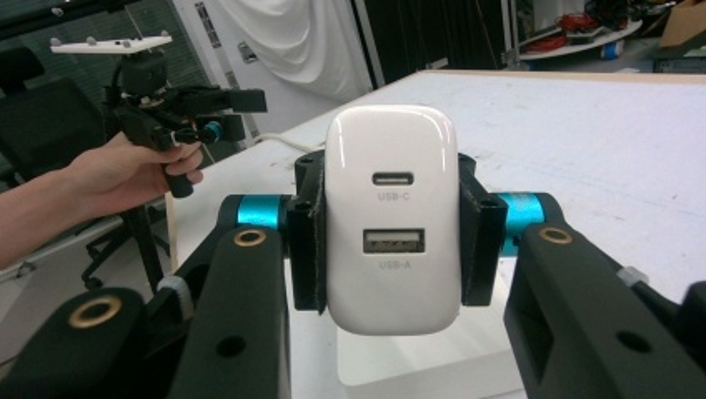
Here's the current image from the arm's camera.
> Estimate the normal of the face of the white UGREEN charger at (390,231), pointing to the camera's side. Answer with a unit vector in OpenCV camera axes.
[-0.08, 0.00, -1.00]
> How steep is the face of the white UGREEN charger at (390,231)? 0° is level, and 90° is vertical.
60 deg
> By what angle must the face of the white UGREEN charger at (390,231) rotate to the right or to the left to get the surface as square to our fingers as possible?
Turn it right by 5 deg
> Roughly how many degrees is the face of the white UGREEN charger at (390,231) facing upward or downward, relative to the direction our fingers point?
Up by 18 deg
